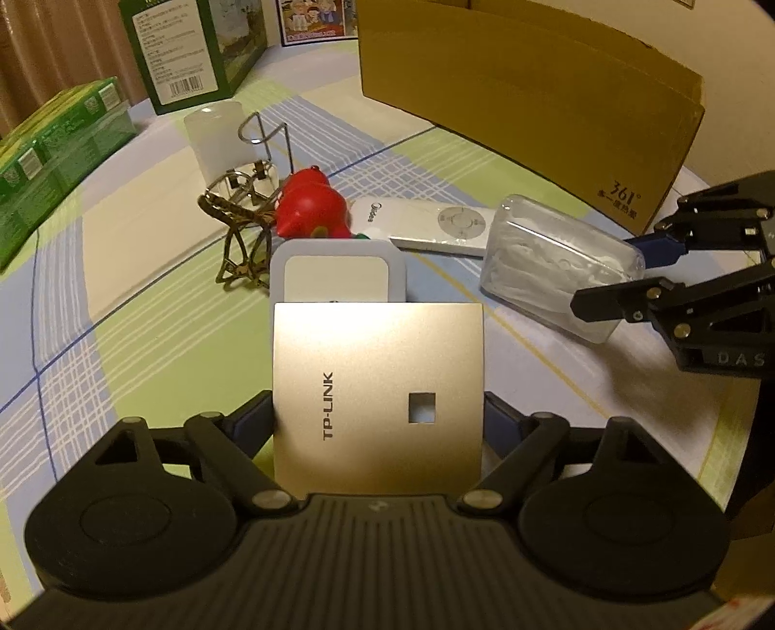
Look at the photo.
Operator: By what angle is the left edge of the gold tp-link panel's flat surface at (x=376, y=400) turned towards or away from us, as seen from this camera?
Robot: 3° away from us.
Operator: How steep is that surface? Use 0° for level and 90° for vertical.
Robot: 22°.
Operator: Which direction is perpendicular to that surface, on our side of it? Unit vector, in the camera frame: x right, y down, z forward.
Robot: [-0.03, -0.17, -0.99]
